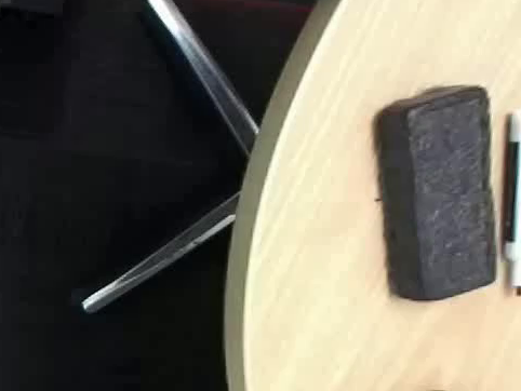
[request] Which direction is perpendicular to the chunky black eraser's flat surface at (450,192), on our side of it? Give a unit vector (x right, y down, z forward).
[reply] [0.47, 0.12, -0.87]
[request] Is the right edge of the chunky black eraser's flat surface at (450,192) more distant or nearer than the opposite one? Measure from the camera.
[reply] more distant
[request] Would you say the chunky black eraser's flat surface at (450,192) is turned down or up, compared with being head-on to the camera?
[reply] down
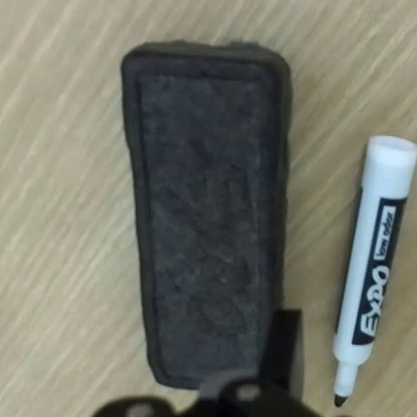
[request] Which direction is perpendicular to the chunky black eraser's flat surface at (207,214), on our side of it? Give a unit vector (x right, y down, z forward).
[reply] [-0.16, 0.35, -0.92]
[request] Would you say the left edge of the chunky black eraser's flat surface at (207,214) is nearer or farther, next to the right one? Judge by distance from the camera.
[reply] farther
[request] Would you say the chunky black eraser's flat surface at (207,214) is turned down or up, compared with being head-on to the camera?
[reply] down
